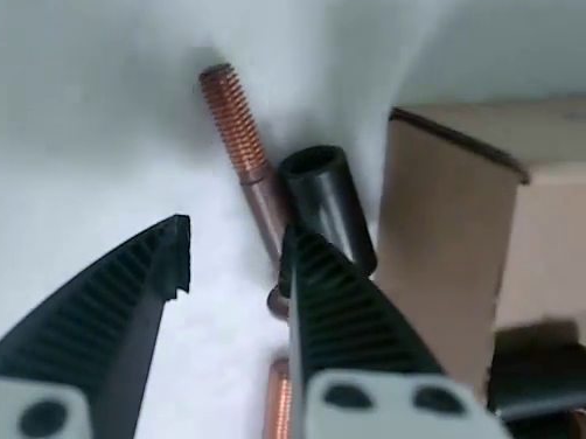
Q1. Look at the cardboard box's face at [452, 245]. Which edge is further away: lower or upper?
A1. lower

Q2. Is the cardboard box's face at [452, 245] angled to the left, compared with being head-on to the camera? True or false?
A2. true

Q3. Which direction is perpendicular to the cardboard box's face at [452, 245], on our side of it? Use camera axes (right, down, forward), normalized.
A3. [-0.92, 0.17, -0.35]

